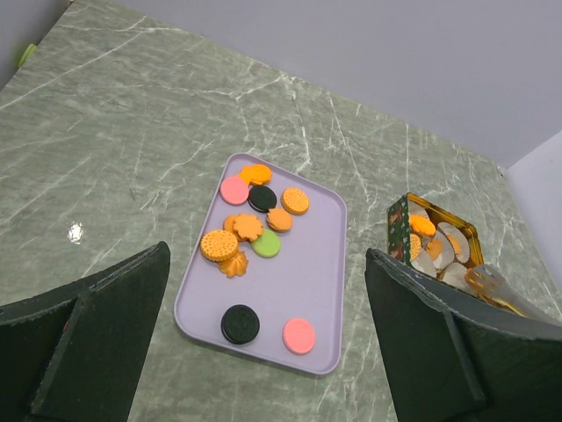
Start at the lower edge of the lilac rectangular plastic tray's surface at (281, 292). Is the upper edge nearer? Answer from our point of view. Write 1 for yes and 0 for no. 0
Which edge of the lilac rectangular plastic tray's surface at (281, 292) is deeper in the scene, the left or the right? the right edge
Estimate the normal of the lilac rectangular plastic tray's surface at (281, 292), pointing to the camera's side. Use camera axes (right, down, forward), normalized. [0.41, -0.54, -0.74]
